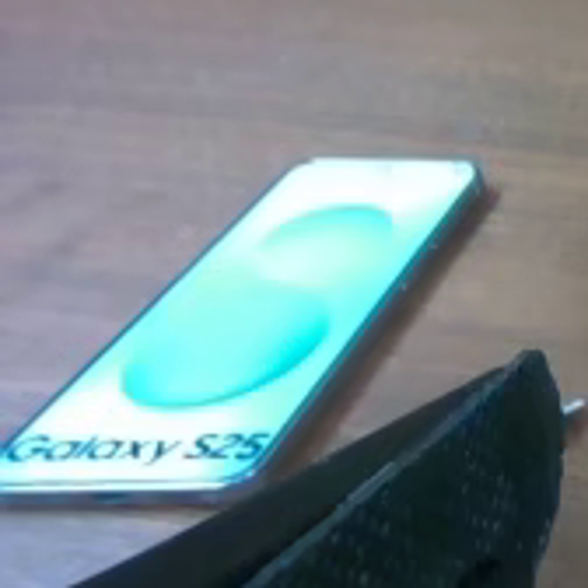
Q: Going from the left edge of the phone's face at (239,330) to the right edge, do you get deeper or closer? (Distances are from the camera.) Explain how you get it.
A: Normal (right, down, forward): [-0.27, -0.79, -0.55]
Result: Closer
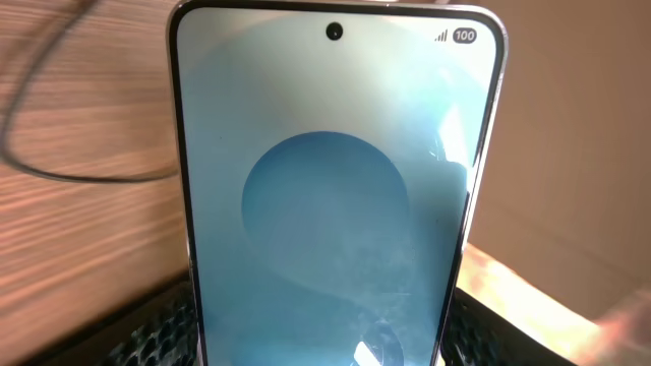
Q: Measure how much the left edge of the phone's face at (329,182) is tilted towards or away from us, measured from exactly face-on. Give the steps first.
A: Normal (right, down, forward): [-0.03, 0.33, -0.94]
Result: Away from us by 1°
